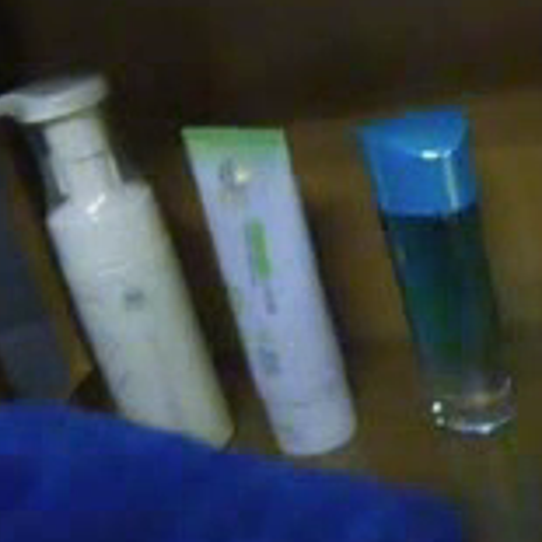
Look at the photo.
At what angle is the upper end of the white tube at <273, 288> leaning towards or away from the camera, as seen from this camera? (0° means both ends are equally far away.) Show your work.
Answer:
Ends: upper <228, 118>; lower <322, 456>
Axis, lower to upper (right, down, forward): [-0.24, -0.95, -0.19]
Result: 12° towards.
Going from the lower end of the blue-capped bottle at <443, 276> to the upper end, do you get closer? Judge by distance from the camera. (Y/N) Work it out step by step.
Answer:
Ends: upper <411, 112>; lower <476, 439>
Axis, lower to upper (right, down, forward): [-0.23, -0.91, -0.35]
Result: Y
